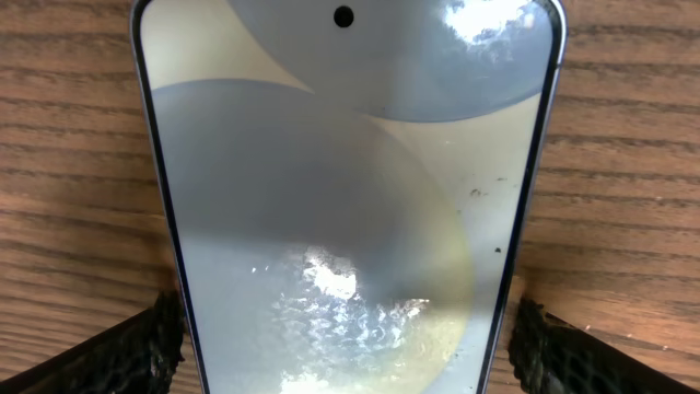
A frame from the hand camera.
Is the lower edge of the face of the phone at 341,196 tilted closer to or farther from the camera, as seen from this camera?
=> farther from the camera
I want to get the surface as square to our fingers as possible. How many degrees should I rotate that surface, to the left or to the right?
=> turn it to the right by 1°
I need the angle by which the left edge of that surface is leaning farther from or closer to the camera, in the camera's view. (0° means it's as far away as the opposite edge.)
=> farther from the camera by 3°
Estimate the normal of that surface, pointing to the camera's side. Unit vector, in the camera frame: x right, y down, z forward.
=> x=-0.03, y=0.35, z=-0.94
